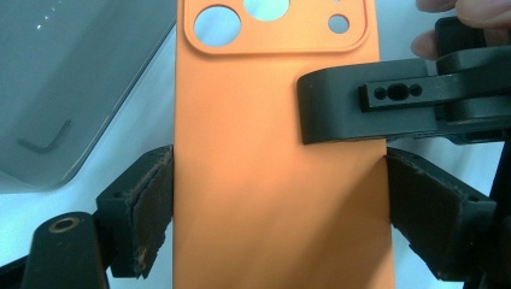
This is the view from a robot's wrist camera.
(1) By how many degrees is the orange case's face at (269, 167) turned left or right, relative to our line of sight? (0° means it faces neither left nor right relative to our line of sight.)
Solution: 3 deg right.
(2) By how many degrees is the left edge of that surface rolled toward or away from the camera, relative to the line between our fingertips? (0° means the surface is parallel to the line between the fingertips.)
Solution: 0 deg.
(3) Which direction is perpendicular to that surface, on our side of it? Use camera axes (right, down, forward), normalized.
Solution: [0.00, -0.06, -1.00]
